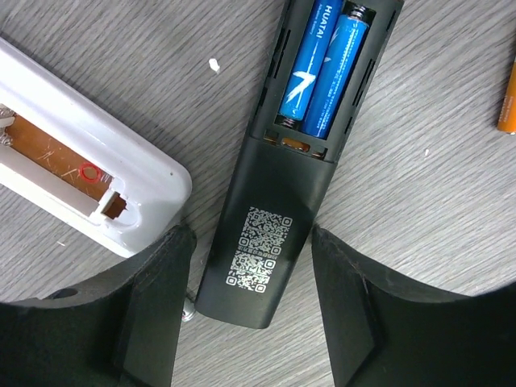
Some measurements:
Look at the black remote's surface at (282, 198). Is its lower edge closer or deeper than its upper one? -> Deeper.
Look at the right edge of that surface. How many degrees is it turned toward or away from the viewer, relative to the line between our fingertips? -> 0 degrees.
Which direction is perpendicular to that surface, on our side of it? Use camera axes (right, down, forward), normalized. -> (0.00, 0.35, -0.94)
